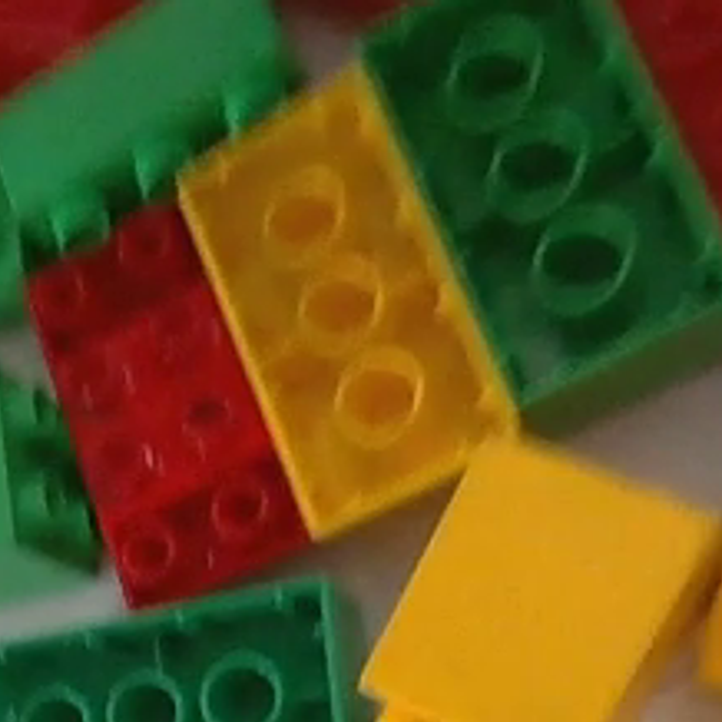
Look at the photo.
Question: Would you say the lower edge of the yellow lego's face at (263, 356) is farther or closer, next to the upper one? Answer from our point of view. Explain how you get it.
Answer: Normal (right, down, forward): [-0.22, -0.33, -0.92]
Result: closer

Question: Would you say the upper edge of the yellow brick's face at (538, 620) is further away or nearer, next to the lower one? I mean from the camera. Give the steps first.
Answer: Normal (right, down, forward): [-0.25, -0.34, -0.91]
Result: further away

